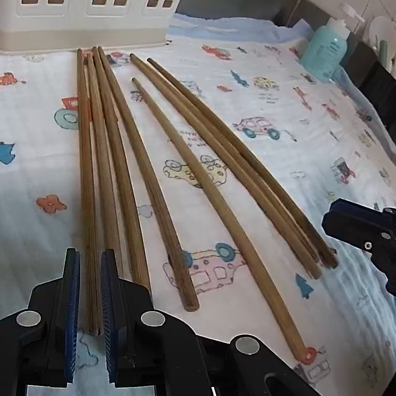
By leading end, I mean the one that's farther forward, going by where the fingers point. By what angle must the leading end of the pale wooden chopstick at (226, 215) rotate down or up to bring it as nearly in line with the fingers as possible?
turn it 40 degrees down

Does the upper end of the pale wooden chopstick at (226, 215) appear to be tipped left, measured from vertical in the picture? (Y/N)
Y

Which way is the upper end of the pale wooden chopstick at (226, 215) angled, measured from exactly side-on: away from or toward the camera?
away

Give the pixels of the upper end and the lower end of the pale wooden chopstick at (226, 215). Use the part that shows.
(132, 79) and (302, 359)

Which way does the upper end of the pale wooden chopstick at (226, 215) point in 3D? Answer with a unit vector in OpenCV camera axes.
(-0.50, -0.80, 0.33)

